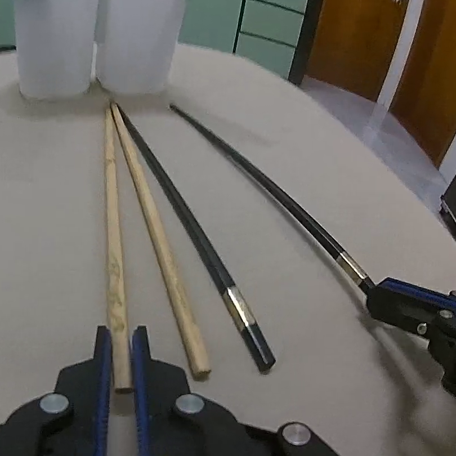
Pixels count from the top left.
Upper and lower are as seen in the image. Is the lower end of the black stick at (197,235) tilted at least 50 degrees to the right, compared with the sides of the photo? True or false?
false
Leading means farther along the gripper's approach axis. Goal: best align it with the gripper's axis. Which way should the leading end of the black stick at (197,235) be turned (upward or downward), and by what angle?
turn it down by 34 degrees
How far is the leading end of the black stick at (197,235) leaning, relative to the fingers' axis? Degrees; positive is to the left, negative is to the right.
19
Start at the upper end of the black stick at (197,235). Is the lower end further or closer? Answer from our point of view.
closer
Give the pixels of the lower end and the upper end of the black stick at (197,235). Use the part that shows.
(269,370) and (115,105)
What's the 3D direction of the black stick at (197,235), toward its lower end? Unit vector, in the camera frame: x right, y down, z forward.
[0.46, 0.69, -0.56]
